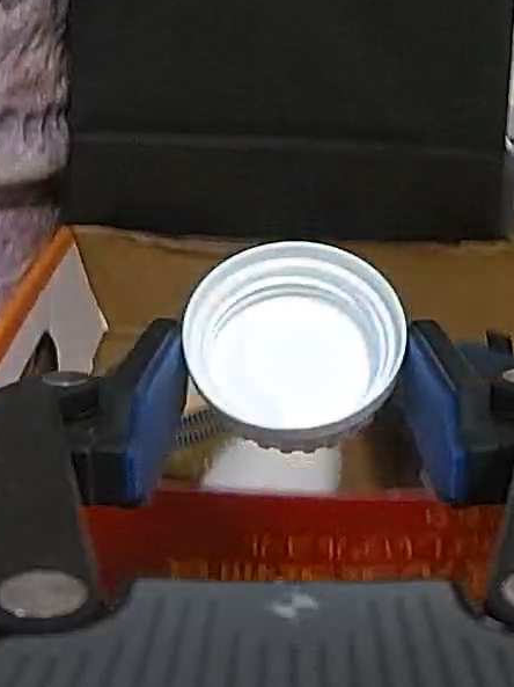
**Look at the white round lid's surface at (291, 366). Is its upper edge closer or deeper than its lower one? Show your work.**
Normal (right, down, forward): [0.02, -0.43, -0.90]
Result: deeper

